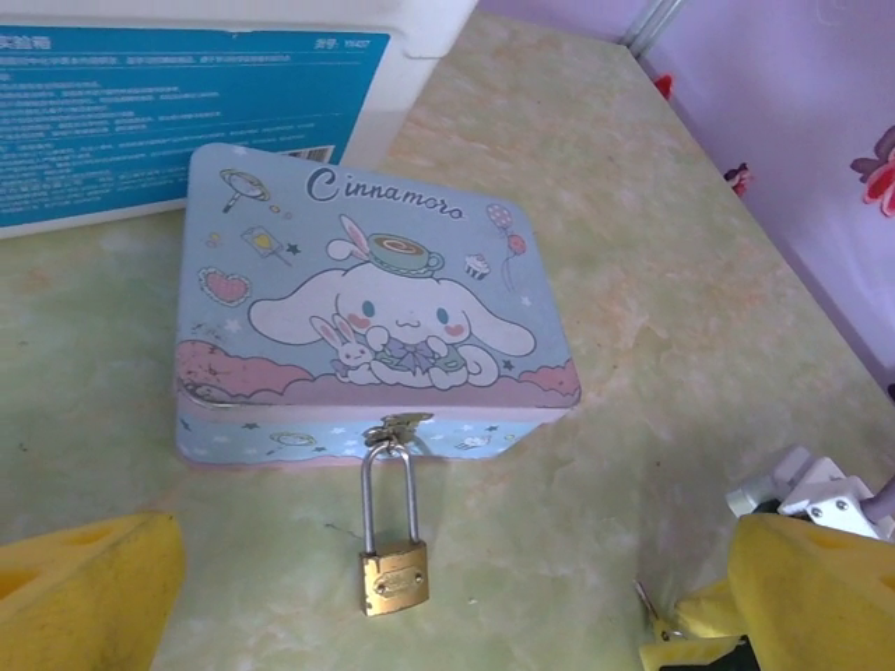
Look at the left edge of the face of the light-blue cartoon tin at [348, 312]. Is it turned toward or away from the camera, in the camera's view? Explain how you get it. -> Normal (right, down, forward): [0.42, -0.50, -0.76]
Result: toward the camera
